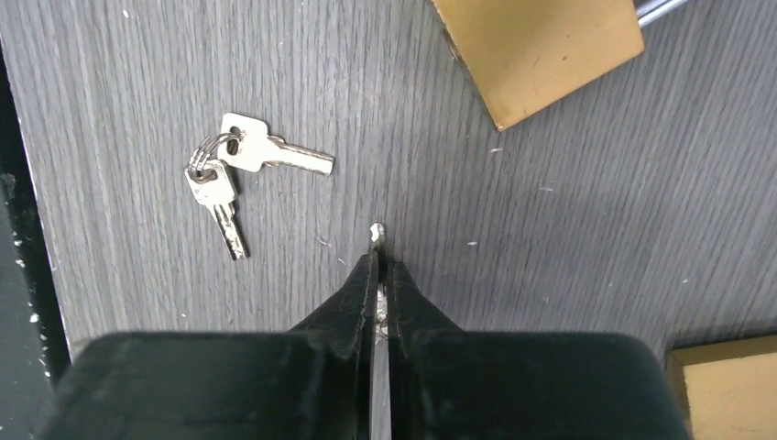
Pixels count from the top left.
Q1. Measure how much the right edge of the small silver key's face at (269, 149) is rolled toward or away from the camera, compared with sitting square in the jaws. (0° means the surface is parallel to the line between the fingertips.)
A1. 1° toward

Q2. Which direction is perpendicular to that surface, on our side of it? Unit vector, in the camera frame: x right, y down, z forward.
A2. [-0.02, 0.27, -0.96]

